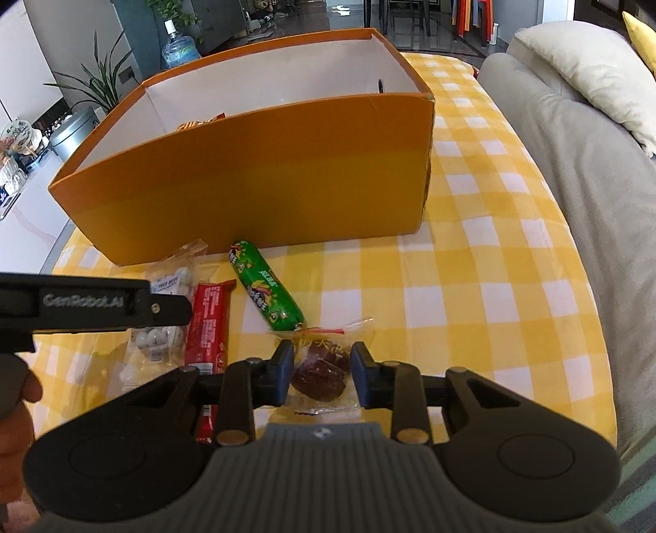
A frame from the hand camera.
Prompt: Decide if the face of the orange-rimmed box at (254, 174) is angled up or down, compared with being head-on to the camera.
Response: down

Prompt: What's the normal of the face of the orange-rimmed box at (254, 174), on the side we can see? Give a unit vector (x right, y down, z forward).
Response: [0.02, 0.81, -0.59]

